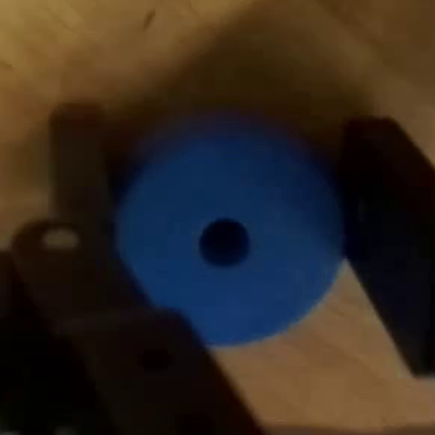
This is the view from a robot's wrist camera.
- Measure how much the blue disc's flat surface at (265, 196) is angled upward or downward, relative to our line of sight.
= downward by 22 degrees
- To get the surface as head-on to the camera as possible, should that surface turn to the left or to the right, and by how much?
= turn it to the left by 10 degrees
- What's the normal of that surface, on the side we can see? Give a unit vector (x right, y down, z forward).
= (0.11, 0.38, -0.92)
